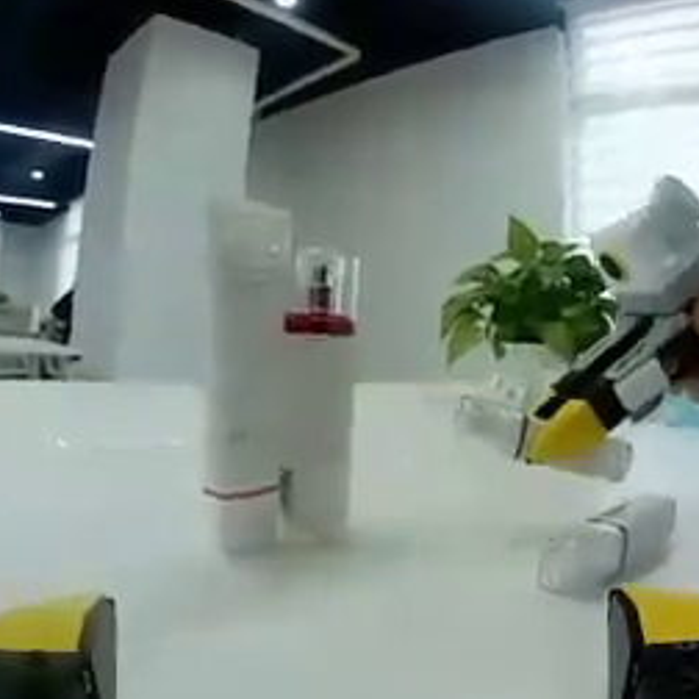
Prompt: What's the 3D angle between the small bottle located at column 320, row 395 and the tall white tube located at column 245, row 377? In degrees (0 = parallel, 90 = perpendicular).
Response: 2 degrees

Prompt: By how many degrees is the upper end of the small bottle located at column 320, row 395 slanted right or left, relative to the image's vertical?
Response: 1 degree right

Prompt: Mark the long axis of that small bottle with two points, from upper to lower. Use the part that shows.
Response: column 323, row 248 and column 319, row 542

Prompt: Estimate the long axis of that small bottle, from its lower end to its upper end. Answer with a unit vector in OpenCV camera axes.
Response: (0.02, -1.00, -0.01)

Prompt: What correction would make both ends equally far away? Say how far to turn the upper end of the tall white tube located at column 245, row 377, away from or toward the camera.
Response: turn it 4 degrees away from the camera

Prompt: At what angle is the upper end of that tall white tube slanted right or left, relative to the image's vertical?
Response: 2 degrees right

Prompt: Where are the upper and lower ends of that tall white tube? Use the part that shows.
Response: column 256, row 201 and column 241, row 553

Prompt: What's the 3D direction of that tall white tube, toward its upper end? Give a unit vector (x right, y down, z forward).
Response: (0.05, -1.00, -0.01)

